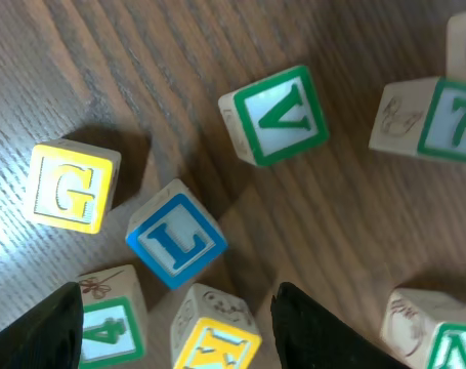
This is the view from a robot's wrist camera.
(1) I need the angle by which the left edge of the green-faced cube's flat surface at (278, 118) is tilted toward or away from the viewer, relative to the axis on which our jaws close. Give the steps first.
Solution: Normal (right, down, forward): [0.21, 0.19, -0.96]
Line between the fingertips: [0.99, 0.01, 0.17]
Result: toward by 3°
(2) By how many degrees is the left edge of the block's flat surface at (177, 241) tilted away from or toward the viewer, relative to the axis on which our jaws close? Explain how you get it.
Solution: Normal (right, down, forward): [0.23, 0.19, -0.96]
Line between the fingertips: [0.99, 0.01, 0.17]
Result: toward by 4°
